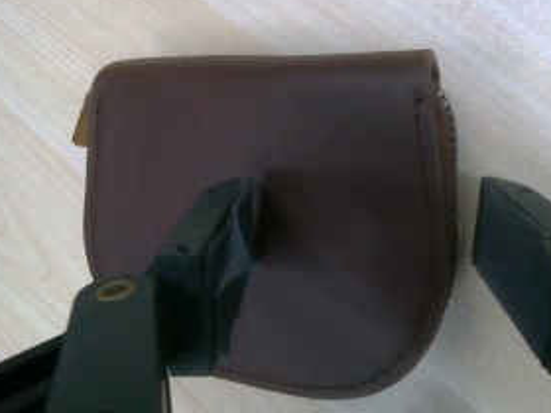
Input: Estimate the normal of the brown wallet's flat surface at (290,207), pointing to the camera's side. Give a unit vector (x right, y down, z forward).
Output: [-0.43, 0.15, -0.89]
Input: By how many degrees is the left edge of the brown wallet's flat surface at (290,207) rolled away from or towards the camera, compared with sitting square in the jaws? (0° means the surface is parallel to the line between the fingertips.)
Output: away by 19°
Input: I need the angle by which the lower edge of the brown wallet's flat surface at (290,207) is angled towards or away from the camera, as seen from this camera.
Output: away by 10°
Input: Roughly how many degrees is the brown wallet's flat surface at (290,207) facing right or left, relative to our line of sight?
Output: left by 24°
